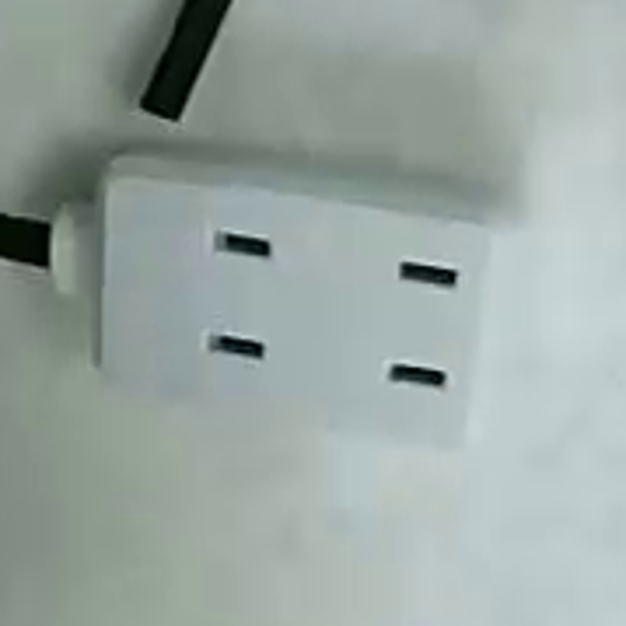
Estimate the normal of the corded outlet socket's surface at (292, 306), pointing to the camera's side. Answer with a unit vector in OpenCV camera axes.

x=-0.28, y=0.18, z=-0.94

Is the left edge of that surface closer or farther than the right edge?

farther

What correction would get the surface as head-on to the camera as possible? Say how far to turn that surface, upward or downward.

turn it 11° upward

